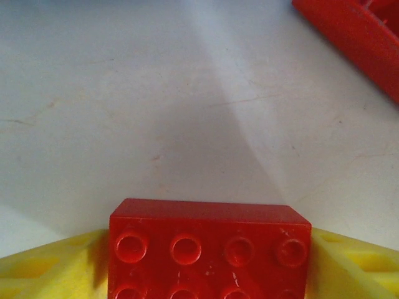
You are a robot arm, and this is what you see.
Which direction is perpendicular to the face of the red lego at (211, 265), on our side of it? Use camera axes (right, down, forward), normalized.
(0.03, 0.04, -1.00)
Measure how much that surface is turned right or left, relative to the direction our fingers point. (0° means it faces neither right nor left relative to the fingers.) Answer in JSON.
{"direction": "right", "degrees": 3}
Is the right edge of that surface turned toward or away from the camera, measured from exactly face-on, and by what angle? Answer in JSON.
{"direction": "away", "degrees": 5}
